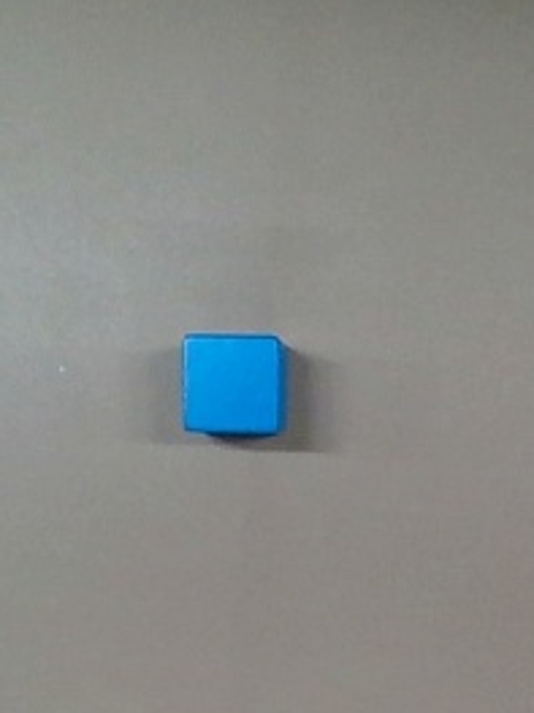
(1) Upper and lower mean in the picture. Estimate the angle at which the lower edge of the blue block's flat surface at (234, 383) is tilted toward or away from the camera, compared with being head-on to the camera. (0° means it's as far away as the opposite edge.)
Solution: toward by 3 degrees
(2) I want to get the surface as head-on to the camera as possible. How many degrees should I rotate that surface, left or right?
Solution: turn it right by 8 degrees
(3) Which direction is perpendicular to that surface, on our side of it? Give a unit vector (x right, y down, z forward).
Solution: (-0.11, -0.08, -0.99)
